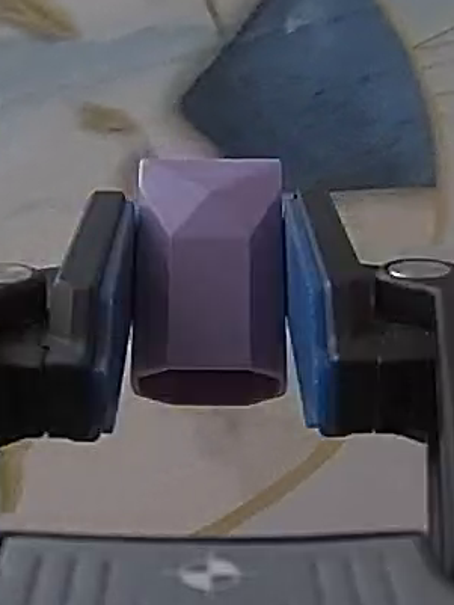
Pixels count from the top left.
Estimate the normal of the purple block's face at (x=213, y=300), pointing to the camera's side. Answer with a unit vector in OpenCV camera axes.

(0.06, -0.05, -1.00)

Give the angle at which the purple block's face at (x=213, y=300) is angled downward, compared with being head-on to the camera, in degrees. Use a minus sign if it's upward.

-3

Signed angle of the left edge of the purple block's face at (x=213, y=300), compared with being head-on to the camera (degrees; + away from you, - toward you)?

-3

